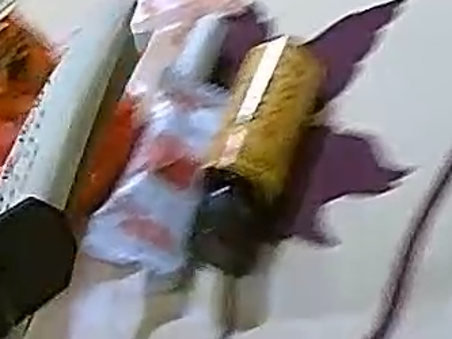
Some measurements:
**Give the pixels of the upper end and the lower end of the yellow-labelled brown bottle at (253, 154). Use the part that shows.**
(295, 40) and (218, 269)

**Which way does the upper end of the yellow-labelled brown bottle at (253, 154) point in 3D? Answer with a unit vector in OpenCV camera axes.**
(0.33, -0.82, 0.47)

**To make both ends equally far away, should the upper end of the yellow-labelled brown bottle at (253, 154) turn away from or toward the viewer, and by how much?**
turn it toward the viewer by 30 degrees

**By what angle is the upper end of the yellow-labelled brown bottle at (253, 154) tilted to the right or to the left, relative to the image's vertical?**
right by 19 degrees

